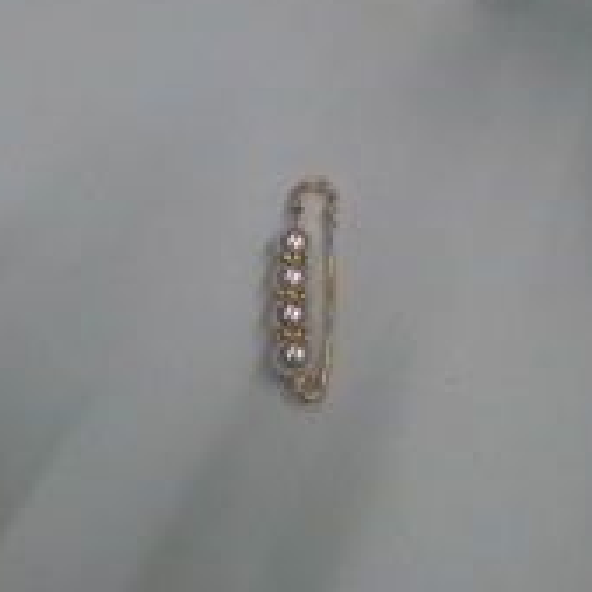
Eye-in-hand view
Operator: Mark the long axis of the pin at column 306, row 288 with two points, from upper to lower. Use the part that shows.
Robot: column 313, row 179 and column 298, row 400
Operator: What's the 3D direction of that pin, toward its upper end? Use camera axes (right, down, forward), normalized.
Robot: [0.07, -0.87, 0.49]
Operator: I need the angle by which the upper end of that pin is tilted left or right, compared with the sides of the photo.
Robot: 4° right
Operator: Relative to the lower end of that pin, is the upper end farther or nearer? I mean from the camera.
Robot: farther
